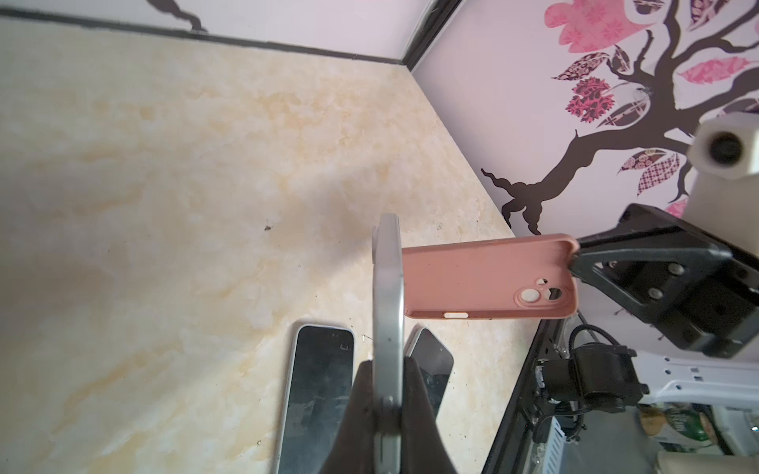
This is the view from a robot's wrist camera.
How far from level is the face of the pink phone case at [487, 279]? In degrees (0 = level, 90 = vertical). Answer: 75°.
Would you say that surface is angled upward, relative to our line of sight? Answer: No.
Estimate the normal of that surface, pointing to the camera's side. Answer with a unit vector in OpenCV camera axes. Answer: [-0.23, 0.54, -0.81]
